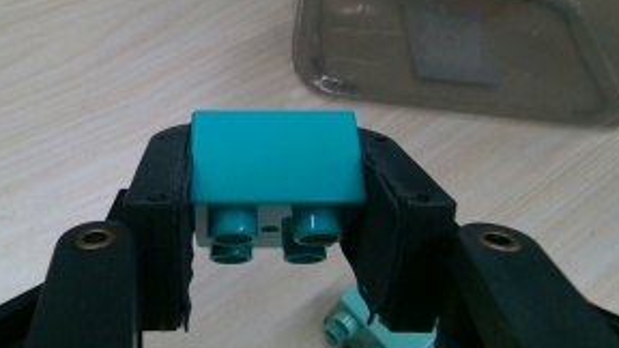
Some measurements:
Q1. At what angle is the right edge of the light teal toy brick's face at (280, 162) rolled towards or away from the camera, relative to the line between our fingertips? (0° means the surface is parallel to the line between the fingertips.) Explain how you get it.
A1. Normal (right, down, forward): x=0.16, y=-0.42, z=-0.89
Line between the fingertips: x=0.99, y=-0.01, z=0.17
Result: 0°

